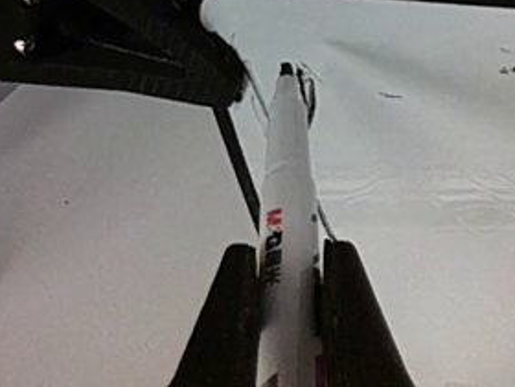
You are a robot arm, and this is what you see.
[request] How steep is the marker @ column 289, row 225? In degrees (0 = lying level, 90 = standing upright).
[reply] 20 degrees.
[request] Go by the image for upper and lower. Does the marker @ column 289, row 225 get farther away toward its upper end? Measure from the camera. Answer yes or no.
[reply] Yes.
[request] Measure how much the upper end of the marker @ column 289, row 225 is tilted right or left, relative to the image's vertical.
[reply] 0 degrees.
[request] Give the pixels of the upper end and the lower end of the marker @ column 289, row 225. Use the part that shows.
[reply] column 290, row 63 and column 289, row 386
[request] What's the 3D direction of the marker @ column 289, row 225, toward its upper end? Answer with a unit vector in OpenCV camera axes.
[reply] (0.05, -0.68, 0.73)
